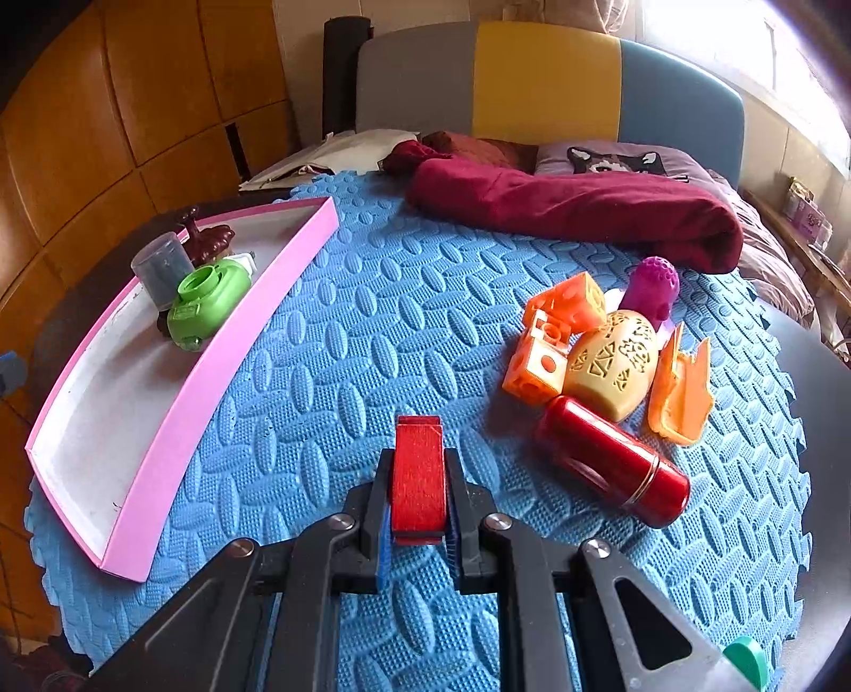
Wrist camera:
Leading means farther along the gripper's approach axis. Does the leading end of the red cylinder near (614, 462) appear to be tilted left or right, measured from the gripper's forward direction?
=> Left
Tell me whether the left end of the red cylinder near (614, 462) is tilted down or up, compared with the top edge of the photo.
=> Up
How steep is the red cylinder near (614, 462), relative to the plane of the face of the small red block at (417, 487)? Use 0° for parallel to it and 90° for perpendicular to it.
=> 2°
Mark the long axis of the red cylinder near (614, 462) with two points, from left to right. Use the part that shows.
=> (543, 413) and (682, 512)
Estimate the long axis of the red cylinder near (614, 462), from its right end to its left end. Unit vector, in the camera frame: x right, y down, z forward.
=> [-0.72, -0.47, 0.50]
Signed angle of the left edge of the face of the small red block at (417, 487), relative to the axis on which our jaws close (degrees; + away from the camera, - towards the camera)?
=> 3
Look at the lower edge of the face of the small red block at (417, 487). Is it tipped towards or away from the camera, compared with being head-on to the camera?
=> Towards
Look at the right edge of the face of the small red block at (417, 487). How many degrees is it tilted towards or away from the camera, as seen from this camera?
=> 3° towards
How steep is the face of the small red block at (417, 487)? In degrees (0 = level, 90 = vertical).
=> 1°
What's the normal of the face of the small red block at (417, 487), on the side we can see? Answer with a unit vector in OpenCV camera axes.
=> [-0.04, -0.67, -0.75]
